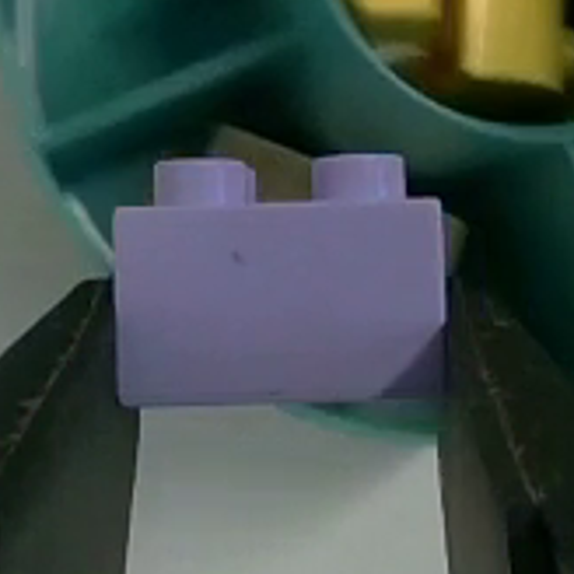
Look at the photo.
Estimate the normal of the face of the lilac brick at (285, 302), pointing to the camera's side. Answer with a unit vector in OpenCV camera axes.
x=-0.04, y=0.09, z=-1.00

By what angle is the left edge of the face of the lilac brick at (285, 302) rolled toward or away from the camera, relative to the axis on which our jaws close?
0°

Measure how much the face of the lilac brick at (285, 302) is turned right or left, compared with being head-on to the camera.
left by 2°

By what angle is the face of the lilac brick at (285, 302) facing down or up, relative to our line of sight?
down by 6°

